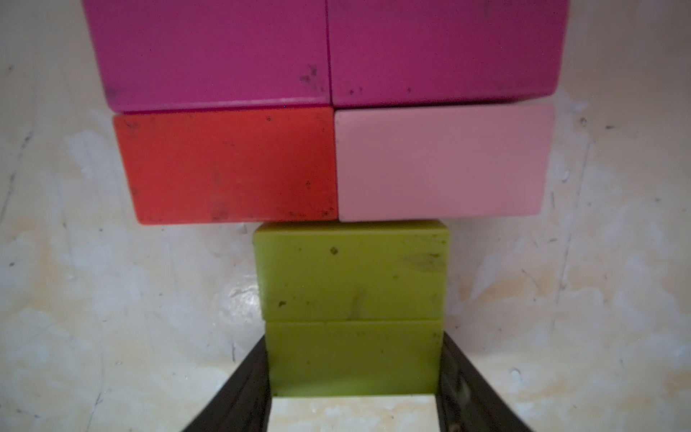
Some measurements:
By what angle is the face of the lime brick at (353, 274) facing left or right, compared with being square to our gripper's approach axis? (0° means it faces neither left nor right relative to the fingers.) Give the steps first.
Normal (right, down, forward): [0.01, 0.24, -0.97]
Fingers: [0.01, -0.46, 0.89]
Result: right by 1 degree
